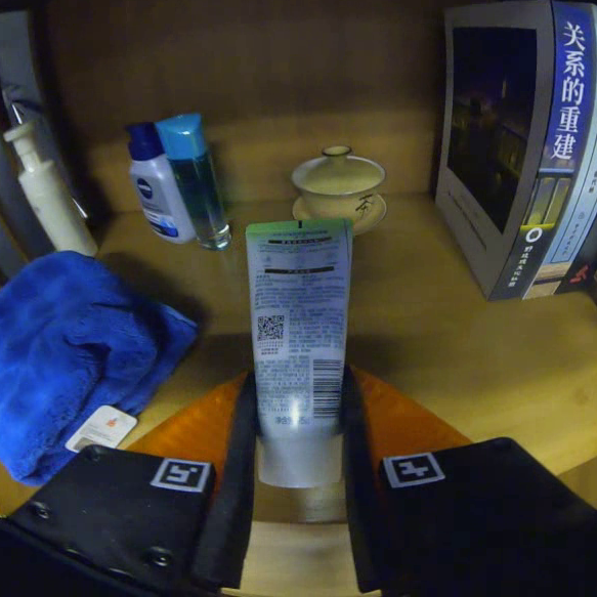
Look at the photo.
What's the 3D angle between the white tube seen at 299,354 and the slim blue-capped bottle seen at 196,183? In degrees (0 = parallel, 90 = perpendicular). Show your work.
Ends: upper 299,218; lower 300,487
Axis, lower to upper (right, down, forward): (0.00, -1.00, 0.03)
Other ends: upper 176,116; lower 220,250
Other axis, lower to upper: (-0.09, -0.61, -0.79)
Result: 54°
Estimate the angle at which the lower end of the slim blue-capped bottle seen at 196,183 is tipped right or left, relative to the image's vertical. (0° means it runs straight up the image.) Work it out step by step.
Ends: lower 220,250; upper 176,116
Result: 18° right
